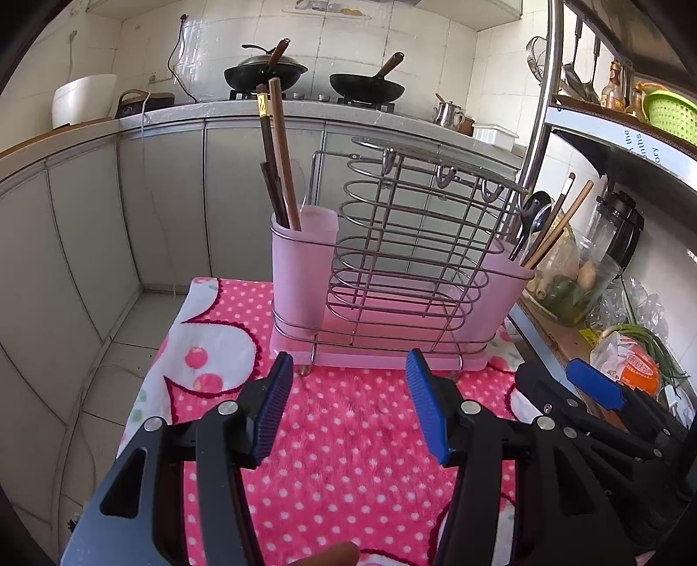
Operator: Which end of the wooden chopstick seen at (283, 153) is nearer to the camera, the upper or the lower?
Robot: upper
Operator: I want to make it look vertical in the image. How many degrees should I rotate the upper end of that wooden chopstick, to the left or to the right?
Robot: turn it right by 8 degrees
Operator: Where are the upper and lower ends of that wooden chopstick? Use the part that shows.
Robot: (274, 77) and (295, 231)
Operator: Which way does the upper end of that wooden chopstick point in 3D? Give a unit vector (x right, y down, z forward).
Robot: (-0.03, -0.70, -0.71)
